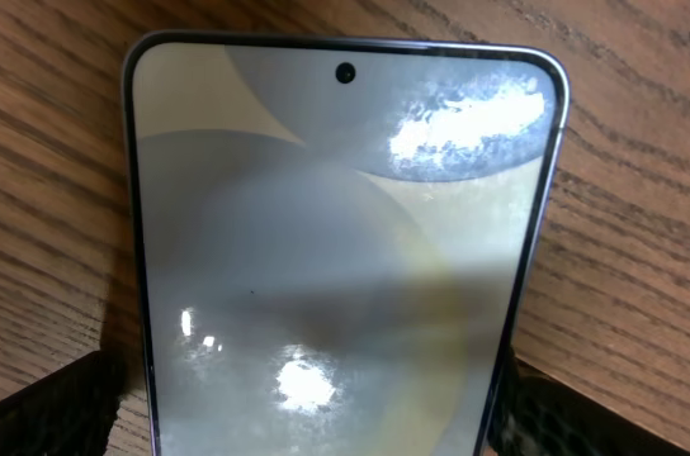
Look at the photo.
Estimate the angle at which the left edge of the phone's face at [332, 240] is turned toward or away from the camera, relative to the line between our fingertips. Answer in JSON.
{"direction": "away", "degrees": 1}
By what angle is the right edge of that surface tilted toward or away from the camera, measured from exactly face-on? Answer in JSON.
{"direction": "away", "degrees": 3}
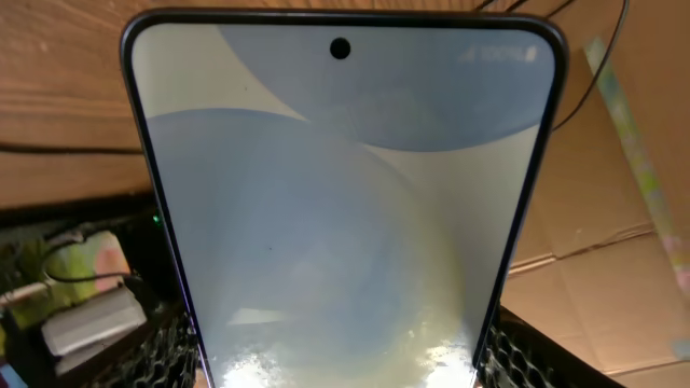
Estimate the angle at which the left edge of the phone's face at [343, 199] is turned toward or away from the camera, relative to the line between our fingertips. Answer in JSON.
{"direction": "none", "degrees": 0}
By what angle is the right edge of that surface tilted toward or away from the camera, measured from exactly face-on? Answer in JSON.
{"direction": "toward", "degrees": 1}
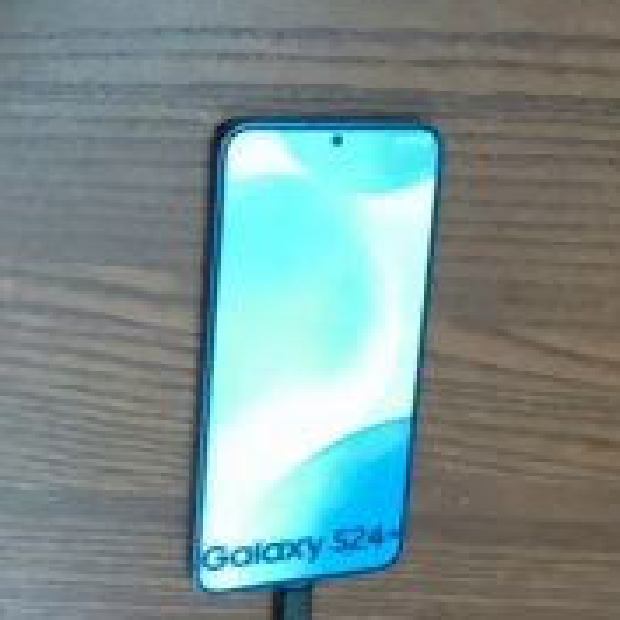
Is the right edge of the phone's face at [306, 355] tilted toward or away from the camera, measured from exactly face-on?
Away
